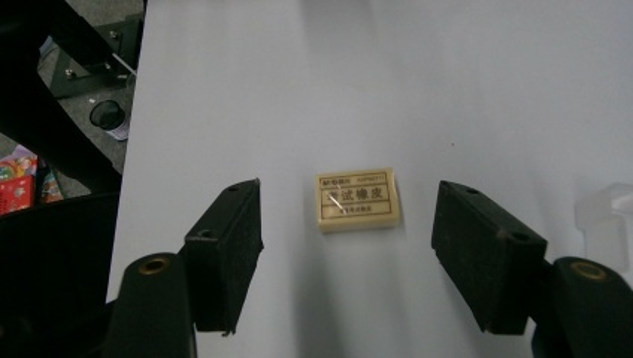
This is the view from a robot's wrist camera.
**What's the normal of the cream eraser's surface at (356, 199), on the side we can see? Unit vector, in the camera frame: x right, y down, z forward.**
(-0.12, -0.35, -0.93)

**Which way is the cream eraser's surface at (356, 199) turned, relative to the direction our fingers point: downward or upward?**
Up.

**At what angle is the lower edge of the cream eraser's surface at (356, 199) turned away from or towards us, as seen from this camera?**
Towards by 17 degrees.

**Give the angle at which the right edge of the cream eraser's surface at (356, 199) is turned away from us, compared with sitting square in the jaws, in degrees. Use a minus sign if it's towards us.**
-8

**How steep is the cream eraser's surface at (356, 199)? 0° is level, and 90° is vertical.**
2 degrees.

